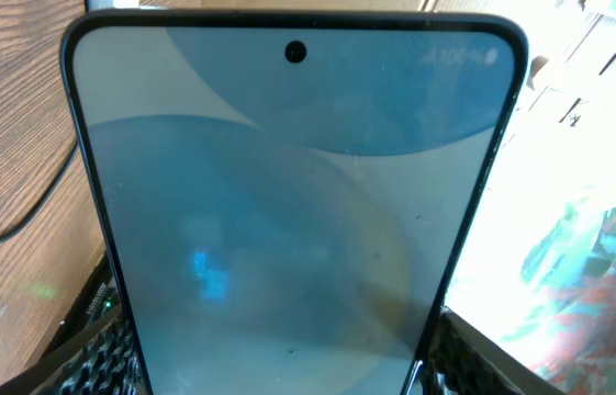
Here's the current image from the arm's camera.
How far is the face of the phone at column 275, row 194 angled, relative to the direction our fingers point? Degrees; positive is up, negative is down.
-2
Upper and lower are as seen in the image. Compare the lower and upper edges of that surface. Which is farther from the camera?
Lower.
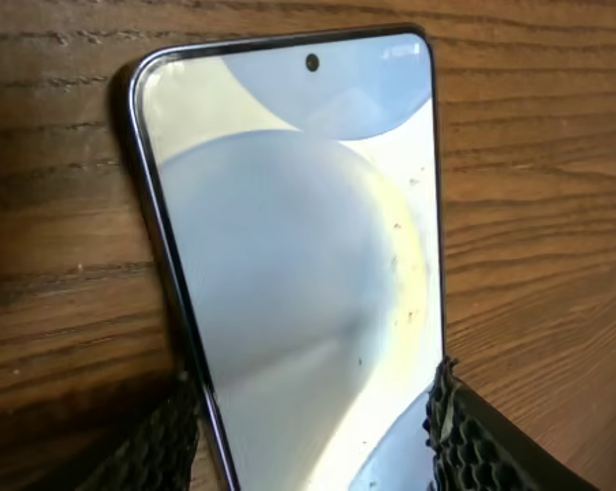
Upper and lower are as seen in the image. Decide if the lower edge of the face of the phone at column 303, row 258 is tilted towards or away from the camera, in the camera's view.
Away.
